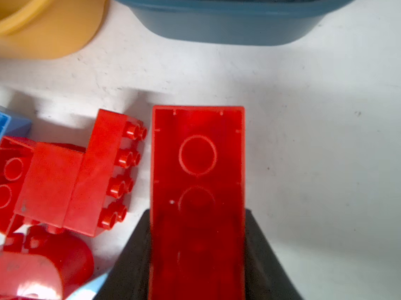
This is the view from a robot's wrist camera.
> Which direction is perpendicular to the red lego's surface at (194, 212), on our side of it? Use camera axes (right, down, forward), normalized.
[-0.02, 0.12, -0.99]
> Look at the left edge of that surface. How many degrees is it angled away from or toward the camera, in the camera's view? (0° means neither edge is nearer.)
Away from the camera by 3 degrees
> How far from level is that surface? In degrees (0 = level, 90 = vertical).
8 degrees
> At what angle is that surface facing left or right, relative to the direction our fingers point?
Left by 3 degrees
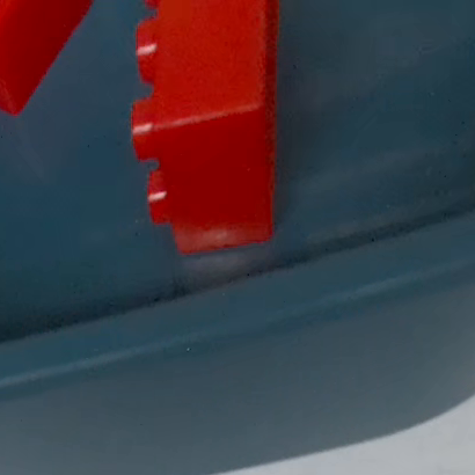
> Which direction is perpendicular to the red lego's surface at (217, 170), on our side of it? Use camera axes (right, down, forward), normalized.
[-0.04, 0.77, -0.63]
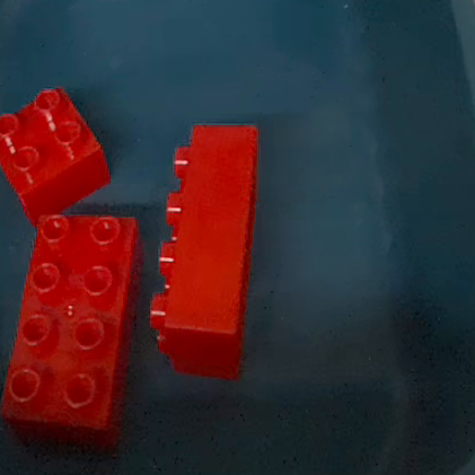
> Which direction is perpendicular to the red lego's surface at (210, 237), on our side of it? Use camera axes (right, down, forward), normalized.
[-0.03, -0.51, -0.86]
